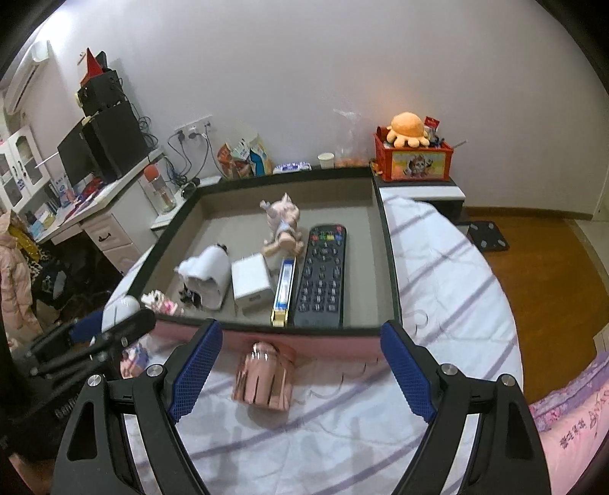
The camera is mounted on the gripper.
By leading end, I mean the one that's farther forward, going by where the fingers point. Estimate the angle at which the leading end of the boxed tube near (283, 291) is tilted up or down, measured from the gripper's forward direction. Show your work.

Ends: upper (290, 256); lower (277, 327)
Axis, lower to upper (right, down, forward): x=0.09, y=-0.72, z=0.69
Fingers: x=-0.02, y=-0.20, z=0.98
Result: 35 deg up.

